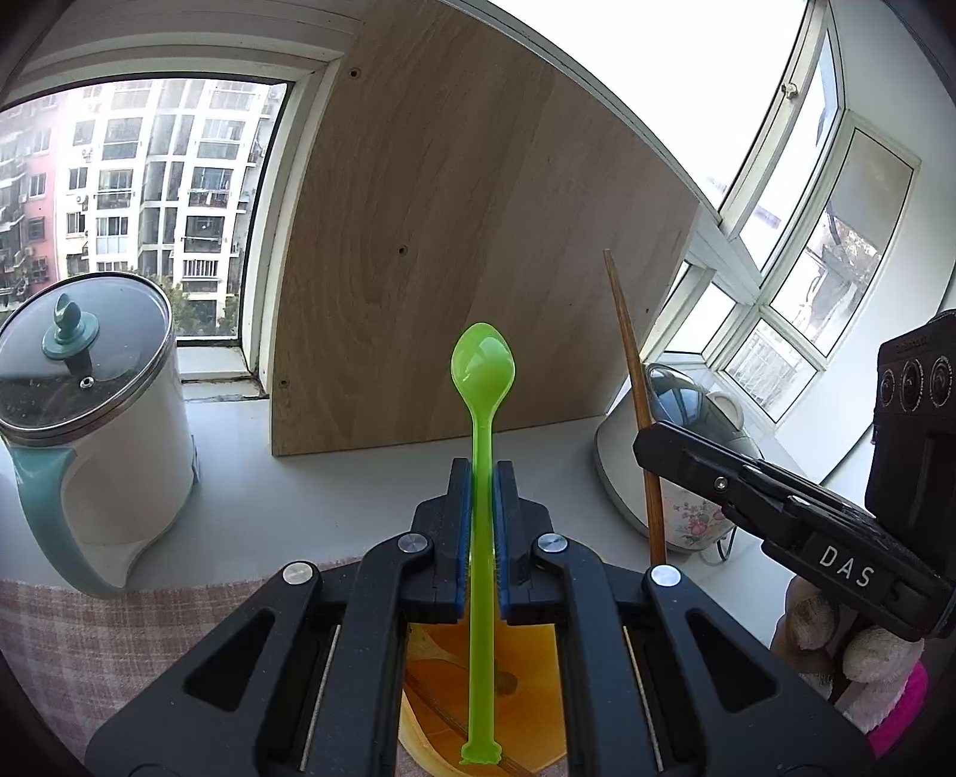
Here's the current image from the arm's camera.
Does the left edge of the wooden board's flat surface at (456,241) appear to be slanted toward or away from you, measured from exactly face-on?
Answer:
Toward.
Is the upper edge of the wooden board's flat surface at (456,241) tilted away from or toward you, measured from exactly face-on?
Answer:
Toward.
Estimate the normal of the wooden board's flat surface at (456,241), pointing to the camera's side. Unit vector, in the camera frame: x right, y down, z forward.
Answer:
(0.53, 0.56, -0.64)
